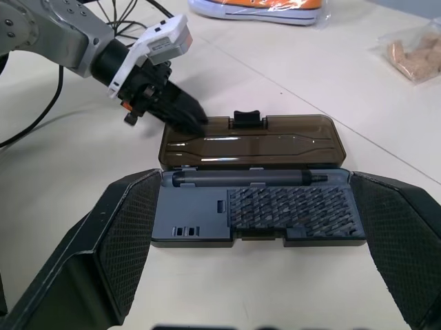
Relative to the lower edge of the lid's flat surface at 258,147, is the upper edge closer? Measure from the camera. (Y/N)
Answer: N
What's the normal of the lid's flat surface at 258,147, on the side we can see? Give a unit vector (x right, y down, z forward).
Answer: x=-0.02, y=-0.66, z=-0.75
